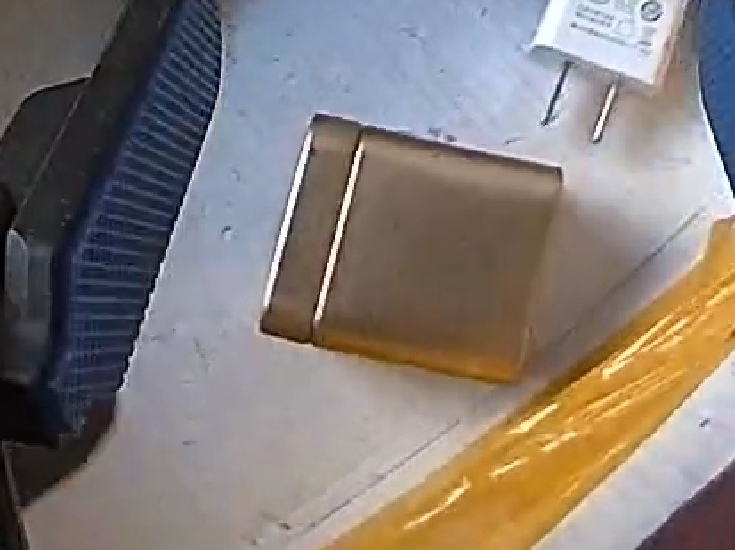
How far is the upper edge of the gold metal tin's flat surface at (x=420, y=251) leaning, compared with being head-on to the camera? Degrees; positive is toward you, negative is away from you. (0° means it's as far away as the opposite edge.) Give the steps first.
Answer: Normal (right, down, forward): (0.00, 0.09, -1.00)
Result: 4
